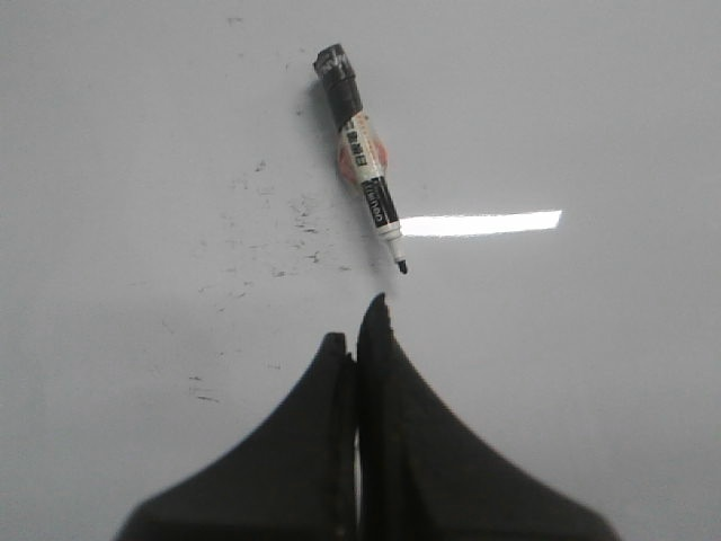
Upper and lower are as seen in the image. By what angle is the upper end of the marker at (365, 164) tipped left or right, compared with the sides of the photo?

18° left

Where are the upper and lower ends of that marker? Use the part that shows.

(327, 47) and (401, 274)

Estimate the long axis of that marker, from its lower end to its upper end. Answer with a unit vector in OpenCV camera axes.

x=-0.31, y=-0.95, z=-0.04

